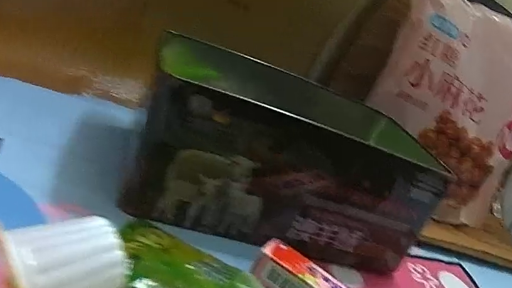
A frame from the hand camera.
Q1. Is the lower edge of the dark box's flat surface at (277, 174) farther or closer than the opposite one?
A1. Farther.

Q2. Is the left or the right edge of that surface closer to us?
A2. Left.

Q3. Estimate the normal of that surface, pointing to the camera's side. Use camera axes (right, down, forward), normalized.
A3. (0.19, 0.40, -0.90)

